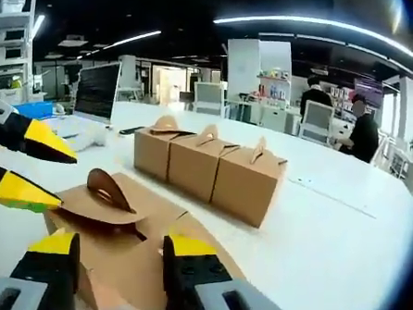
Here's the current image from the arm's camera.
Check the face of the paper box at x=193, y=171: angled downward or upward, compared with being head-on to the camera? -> down
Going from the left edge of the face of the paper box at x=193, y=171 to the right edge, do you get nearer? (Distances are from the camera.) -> yes
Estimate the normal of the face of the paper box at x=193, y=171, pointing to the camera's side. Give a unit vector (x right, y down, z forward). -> (-0.50, 0.23, -0.83)
